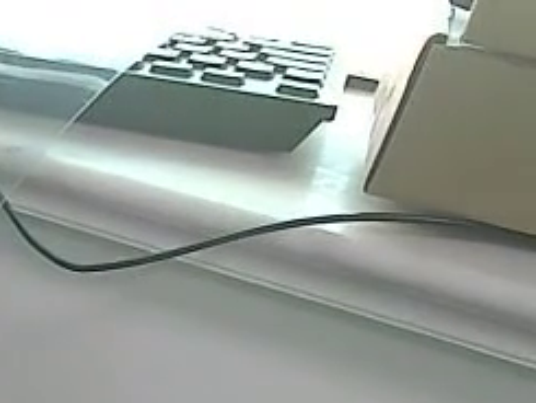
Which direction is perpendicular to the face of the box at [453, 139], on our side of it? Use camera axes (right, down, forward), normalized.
[-0.14, 0.27, -0.95]

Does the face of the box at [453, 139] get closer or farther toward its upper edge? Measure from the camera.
Closer

